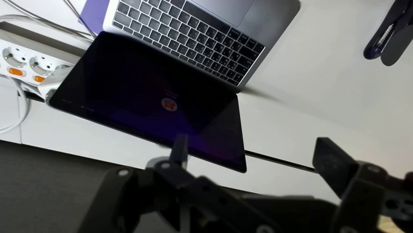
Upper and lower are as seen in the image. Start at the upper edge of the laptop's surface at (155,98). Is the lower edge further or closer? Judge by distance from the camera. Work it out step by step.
Normal (right, down, forward): (0.49, -0.63, -0.61)
Result: closer
